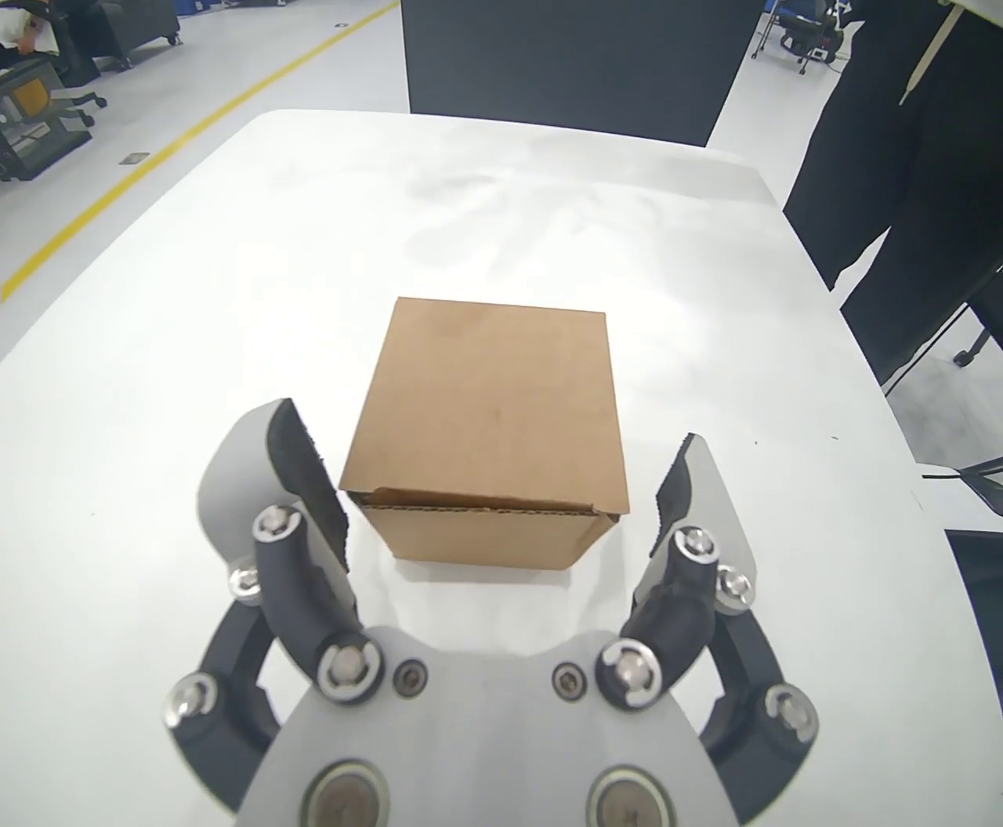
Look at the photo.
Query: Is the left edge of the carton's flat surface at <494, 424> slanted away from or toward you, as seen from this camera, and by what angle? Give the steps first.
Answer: Normal (right, down, forward): (0.07, -0.54, -0.84)
Result: toward by 4°
